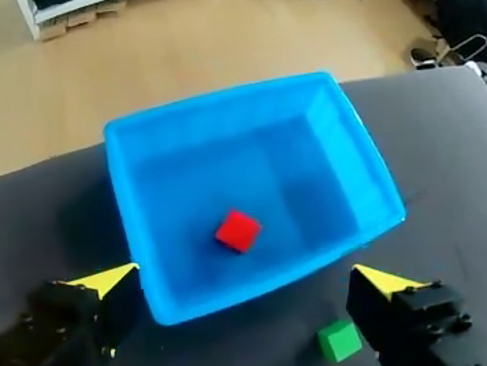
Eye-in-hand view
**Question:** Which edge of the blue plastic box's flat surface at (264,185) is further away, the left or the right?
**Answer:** right

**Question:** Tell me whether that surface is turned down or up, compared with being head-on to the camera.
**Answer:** up

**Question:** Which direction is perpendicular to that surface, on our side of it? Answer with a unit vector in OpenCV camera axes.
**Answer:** (0.15, -0.33, -0.93)

